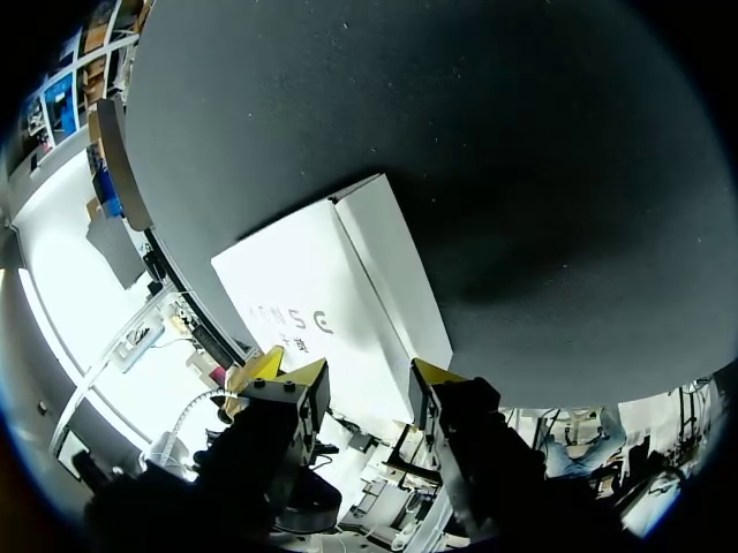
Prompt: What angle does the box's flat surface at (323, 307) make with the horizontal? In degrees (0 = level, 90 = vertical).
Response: 7 degrees.

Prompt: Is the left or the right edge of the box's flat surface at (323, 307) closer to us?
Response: The right edge.

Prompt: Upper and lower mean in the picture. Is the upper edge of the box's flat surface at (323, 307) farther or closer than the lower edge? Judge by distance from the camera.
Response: Closer.

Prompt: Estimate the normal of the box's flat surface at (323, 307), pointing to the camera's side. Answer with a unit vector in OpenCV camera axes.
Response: (-0.52, 0.47, -0.71)

